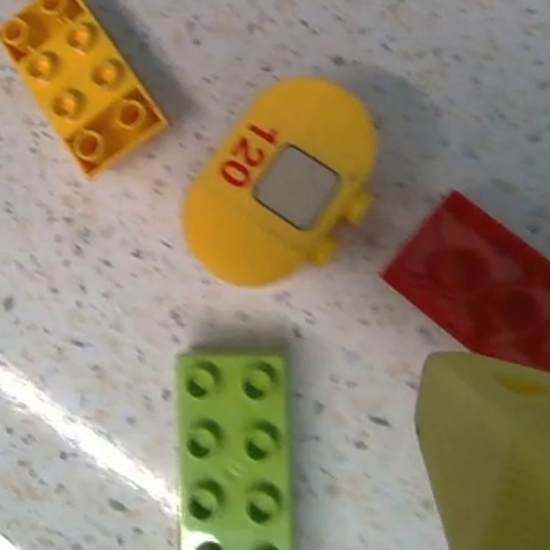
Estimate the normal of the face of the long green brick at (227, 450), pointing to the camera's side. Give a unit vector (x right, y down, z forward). x=-0.07, y=-0.01, z=-1.00
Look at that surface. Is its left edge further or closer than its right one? further
